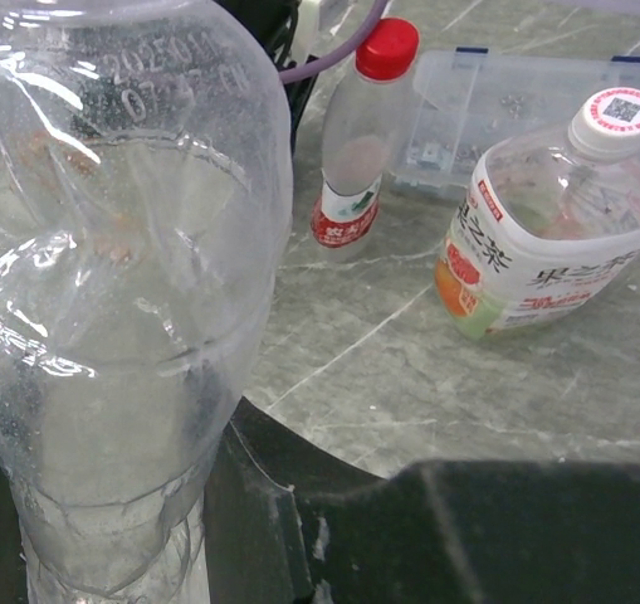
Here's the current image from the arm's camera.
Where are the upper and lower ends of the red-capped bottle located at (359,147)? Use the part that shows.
(392,18) and (331,260)

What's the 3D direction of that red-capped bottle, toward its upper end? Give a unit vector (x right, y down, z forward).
(0.12, -0.48, -0.87)

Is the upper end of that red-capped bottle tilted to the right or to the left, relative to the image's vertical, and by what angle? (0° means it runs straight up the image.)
14 degrees to the right

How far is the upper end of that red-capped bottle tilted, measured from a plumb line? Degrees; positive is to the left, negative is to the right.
-6

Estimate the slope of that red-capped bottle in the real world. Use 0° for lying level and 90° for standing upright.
81 degrees

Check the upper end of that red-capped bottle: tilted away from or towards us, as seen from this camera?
Towards us

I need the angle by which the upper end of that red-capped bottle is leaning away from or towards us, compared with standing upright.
7 degrees away from us

